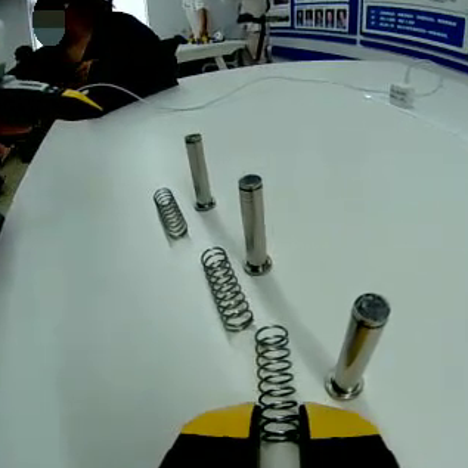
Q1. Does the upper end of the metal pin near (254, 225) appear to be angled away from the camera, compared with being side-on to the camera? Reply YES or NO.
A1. NO

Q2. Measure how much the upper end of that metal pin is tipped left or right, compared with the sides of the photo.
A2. 6° left

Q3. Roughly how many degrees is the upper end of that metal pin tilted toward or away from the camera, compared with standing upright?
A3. 1° toward the camera

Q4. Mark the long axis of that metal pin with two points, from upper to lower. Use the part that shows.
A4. (249, 174) and (259, 275)

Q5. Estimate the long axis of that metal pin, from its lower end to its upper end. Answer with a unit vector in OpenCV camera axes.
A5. [-0.13, -0.76, -0.64]

